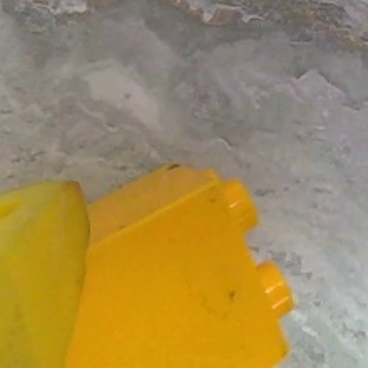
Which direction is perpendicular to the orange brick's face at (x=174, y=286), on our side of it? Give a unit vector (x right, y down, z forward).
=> [0.22, 0.15, -0.96]
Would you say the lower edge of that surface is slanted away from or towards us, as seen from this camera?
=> away
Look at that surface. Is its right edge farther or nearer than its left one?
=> farther
